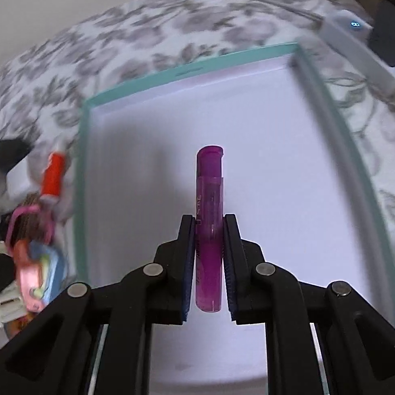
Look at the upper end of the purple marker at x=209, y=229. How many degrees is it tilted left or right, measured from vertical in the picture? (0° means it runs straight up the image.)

0 deg

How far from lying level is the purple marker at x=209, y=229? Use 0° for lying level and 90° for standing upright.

12 deg

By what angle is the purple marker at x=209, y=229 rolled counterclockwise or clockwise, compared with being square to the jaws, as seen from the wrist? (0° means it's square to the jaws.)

counterclockwise by 1 deg

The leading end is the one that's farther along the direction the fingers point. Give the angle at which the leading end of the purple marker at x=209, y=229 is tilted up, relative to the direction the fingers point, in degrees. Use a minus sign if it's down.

62

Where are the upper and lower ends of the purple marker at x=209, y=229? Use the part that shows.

x=208, y=145 and x=210, y=312

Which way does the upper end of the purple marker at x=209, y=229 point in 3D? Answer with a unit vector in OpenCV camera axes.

[0.00, -1.00, 0.07]

